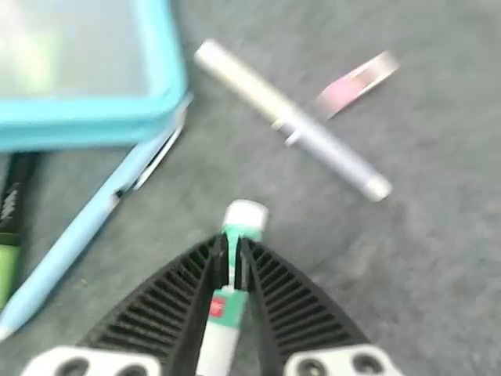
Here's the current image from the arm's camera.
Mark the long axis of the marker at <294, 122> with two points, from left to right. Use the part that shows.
<200, 46> and <386, 196>
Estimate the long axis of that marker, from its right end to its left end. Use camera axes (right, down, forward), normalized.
[-0.78, -0.62, 0.00]
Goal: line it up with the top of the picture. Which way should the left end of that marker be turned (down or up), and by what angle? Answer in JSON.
{"turn": "down", "degrees": 39}
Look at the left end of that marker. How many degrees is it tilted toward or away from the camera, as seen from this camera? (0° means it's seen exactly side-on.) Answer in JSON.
{"direction": "away", "degrees": 1}
